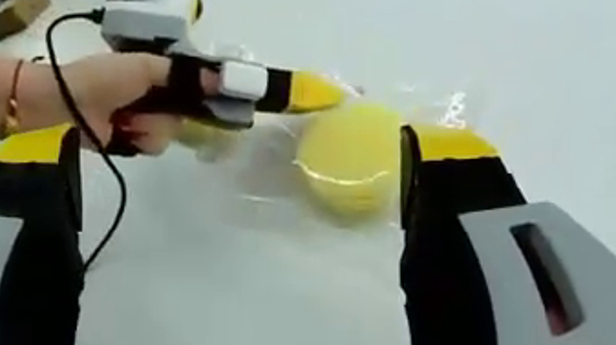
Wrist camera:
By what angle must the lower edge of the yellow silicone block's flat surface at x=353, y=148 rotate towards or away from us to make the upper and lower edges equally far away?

turn it away from us by 27°

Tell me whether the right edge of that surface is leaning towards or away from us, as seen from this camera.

towards

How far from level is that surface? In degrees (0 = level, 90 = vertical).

7°

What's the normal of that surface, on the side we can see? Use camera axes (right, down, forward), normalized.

(-0.42, -0.40, -0.82)

